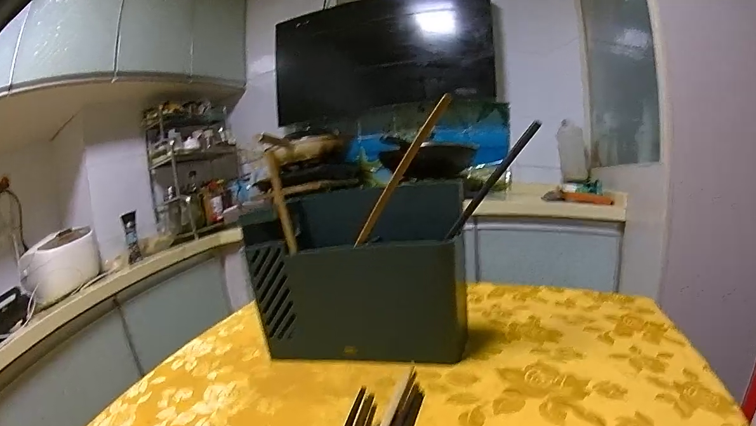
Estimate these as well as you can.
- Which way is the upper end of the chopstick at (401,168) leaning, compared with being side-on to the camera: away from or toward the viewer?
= Toward
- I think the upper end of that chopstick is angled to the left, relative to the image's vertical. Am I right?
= Nope
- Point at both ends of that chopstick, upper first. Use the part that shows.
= (450,94) and (357,247)
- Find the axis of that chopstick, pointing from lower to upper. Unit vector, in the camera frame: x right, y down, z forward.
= [0.43, -0.83, -0.35]
